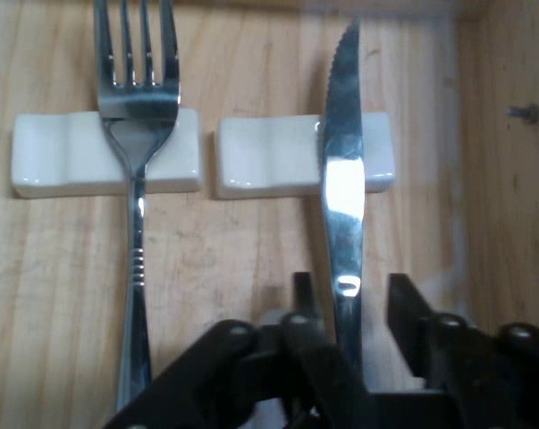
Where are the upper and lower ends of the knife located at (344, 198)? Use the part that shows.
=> (342, 21) and (348, 372)
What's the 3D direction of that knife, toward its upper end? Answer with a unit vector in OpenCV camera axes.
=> [0.01, -0.99, 0.17]
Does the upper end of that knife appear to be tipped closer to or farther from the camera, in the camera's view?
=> farther
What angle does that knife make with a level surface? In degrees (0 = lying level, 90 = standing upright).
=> 4 degrees
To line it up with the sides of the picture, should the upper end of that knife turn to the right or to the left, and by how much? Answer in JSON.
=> {"turn": "right", "degrees": 1}
